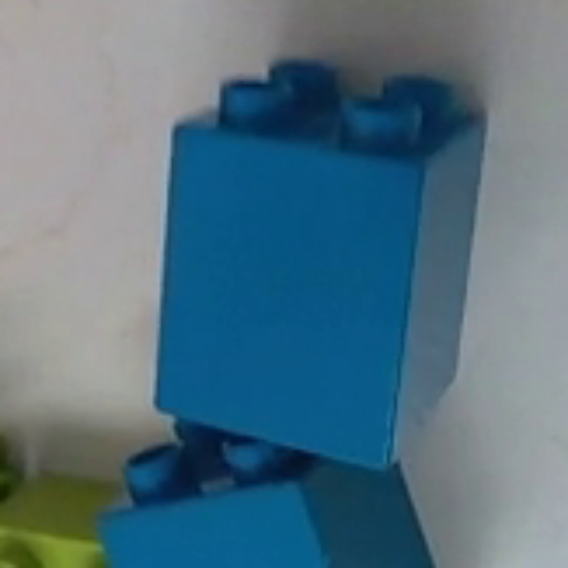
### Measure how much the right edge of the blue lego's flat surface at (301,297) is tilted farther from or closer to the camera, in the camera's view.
closer by 20°

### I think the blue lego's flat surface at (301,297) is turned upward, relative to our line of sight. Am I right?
no

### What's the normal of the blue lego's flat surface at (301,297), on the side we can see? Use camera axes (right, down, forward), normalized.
(-0.34, 0.27, -0.90)

